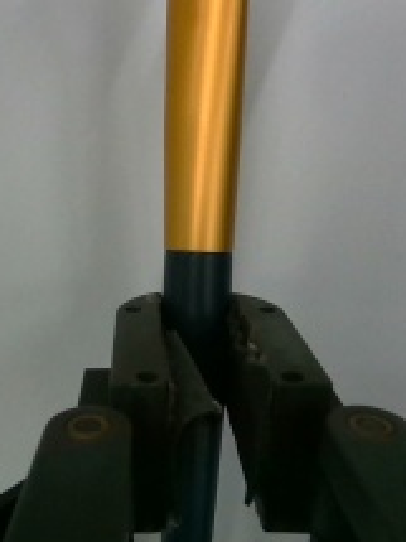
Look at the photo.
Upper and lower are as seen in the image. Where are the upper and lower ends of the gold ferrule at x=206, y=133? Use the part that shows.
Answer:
x=214, y=0 and x=199, y=252
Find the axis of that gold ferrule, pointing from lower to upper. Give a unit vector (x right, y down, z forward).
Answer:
(0.06, -0.99, -0.13)
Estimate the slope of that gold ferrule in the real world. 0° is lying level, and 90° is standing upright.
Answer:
13 deg.
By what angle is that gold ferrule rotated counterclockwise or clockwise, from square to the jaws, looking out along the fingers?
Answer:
2 deg clockwise.
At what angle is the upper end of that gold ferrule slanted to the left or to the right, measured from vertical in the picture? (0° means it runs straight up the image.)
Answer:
3 deg to the right.
